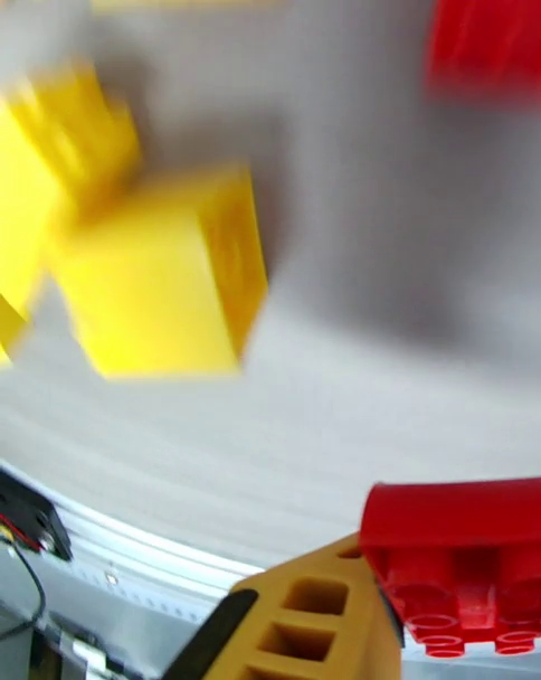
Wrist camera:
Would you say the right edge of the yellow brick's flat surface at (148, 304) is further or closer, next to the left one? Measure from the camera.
closer
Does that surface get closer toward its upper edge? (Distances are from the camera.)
yes
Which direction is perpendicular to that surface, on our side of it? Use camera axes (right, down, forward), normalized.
x=-0.11, y=0.55, z=-0.83
